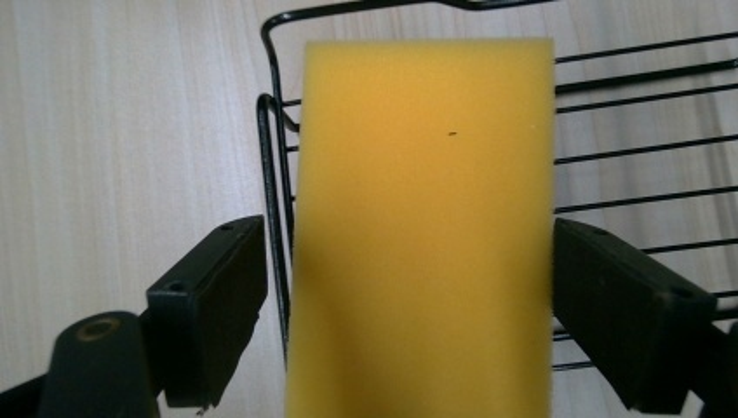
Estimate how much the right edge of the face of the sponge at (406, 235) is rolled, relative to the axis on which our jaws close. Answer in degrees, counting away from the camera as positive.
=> -3
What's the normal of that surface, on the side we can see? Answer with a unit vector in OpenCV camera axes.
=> x=-0.05, y=-0.08, z=-1.00
